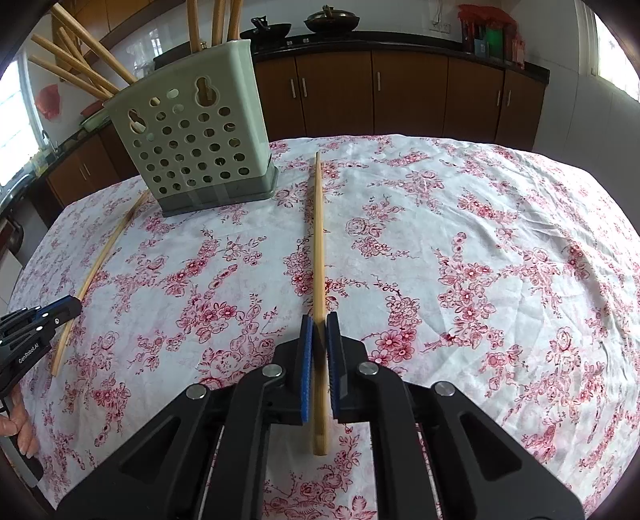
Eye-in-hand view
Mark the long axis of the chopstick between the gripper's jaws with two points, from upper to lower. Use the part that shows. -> (318, 151) and (320, 455)
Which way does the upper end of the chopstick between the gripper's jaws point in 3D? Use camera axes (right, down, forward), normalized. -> x=-0.01, y=-0.77, z=0.63
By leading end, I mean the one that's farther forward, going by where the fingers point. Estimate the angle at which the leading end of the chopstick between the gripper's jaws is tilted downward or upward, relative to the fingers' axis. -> 36 degrees up
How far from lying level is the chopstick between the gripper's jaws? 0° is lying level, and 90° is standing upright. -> 1 degree
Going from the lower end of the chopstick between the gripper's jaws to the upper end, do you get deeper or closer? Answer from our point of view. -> deeper
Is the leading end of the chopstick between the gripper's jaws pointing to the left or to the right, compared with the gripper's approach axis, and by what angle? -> 1 degree left
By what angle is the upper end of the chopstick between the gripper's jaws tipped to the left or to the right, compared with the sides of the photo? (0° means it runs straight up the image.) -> 0 degrees
